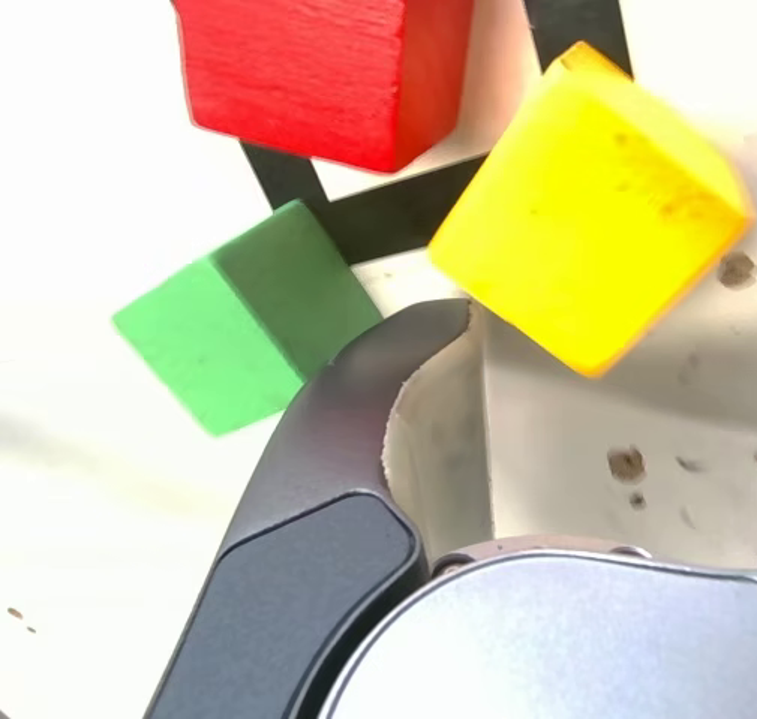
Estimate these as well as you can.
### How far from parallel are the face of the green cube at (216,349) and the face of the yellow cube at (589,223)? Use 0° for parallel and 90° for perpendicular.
2 degrees

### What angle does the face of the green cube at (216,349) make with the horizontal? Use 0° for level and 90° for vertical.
2 degrees

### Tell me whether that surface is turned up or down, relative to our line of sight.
down

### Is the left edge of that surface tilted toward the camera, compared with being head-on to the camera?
no

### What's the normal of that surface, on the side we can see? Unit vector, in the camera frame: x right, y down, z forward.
[-0.37, 0.50, -0.78]

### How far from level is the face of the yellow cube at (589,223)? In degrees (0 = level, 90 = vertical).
1 degree

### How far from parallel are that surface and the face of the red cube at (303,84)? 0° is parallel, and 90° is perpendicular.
1 degree

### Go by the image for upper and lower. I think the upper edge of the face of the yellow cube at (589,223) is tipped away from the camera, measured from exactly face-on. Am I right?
no

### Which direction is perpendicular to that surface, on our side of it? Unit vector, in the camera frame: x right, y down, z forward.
[-0.40, 0.51, -0.76]

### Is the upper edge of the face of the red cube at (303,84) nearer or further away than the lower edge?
nearer

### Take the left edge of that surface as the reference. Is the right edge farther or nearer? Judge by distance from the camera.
nearer

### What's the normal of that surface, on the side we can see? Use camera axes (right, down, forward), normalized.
[-0.39, 0.52, -0.76]

